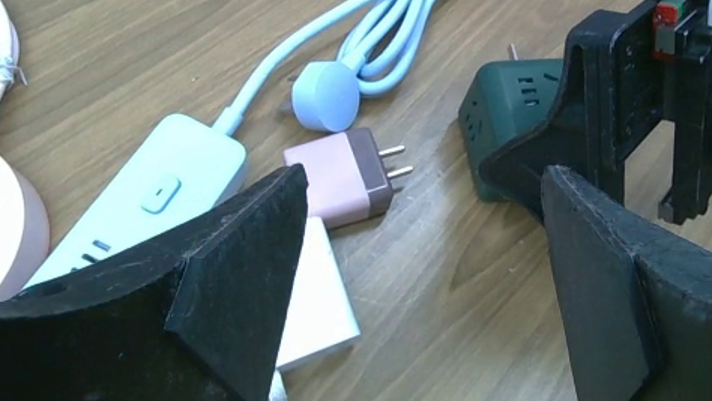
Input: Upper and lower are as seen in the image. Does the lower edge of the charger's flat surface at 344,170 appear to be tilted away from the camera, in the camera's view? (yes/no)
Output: No.
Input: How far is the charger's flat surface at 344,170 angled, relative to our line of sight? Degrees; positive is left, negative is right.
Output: -2
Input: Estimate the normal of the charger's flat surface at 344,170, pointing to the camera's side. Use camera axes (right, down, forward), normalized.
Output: x=0.05, y=-0.33, z=-0.94
